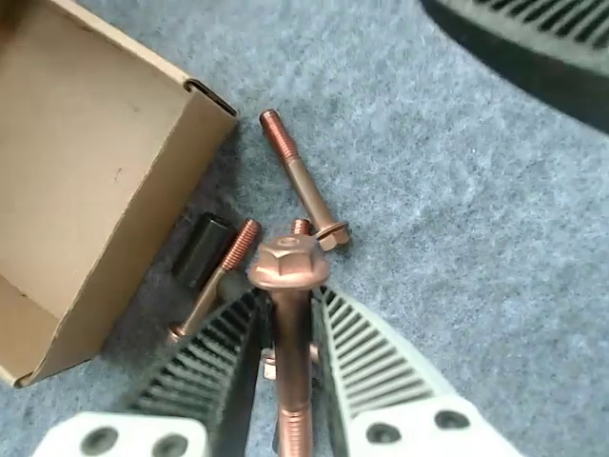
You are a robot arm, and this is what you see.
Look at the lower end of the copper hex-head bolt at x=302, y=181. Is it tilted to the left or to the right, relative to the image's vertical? Right.
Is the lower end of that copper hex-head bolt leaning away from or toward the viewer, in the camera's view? Toward.
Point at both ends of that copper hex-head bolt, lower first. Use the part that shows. x=337, y=248 and x=265, y=111
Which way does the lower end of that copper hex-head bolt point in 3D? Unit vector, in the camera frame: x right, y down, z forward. (0.46, 0.88, -0.13)
